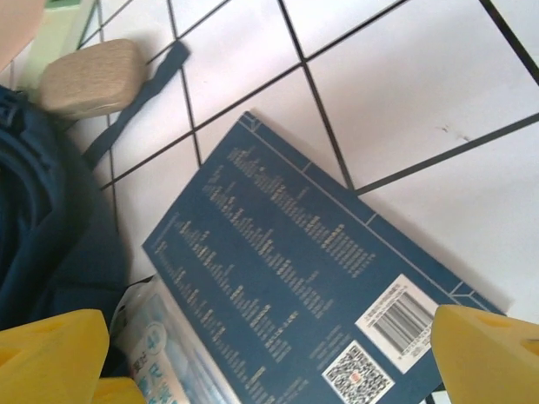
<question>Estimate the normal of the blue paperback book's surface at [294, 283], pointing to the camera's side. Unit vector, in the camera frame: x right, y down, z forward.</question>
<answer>(-0.47, -0.23, -0.85)</answer>
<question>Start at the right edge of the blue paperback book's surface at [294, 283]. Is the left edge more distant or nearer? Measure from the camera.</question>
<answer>More distant.</answer>
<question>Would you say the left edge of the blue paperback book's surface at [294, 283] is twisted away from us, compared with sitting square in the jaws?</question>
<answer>Yes.</answer>
